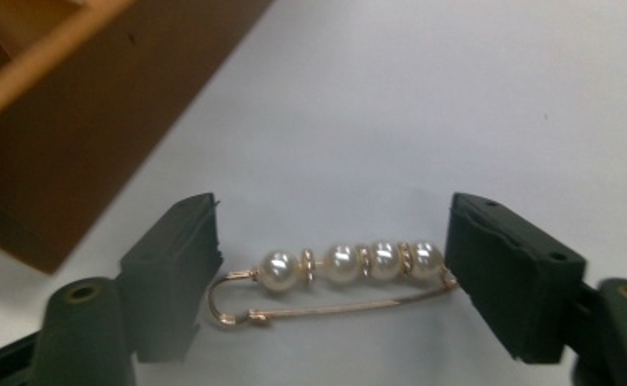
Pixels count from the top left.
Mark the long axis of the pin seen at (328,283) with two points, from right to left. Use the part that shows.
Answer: (452,265) and (208,301)
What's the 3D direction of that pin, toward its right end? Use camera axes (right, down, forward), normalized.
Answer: [0.99, -0.13, 0.11]
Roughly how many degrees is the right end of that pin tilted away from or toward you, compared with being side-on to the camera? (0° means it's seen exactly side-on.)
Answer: Away from me by 8 deg.
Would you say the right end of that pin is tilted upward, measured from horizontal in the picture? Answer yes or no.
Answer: Yes.
